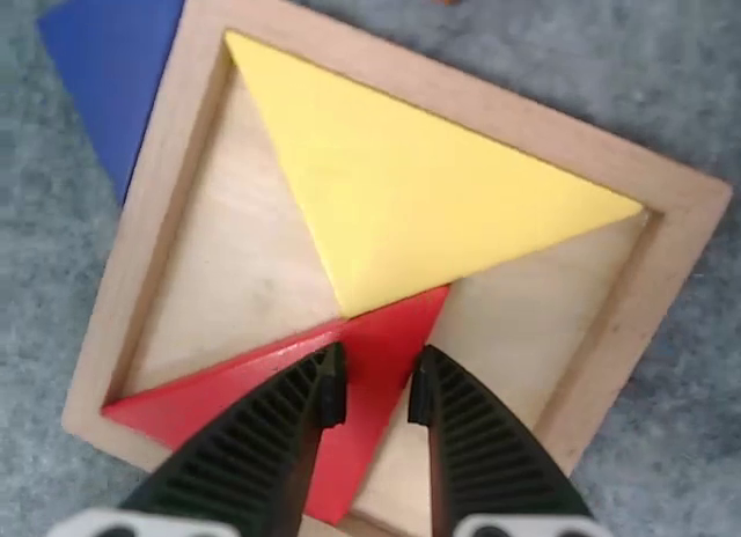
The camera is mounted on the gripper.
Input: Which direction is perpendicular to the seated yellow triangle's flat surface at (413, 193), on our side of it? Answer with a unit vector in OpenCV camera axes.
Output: [-0.18, 0.18, -0.97]
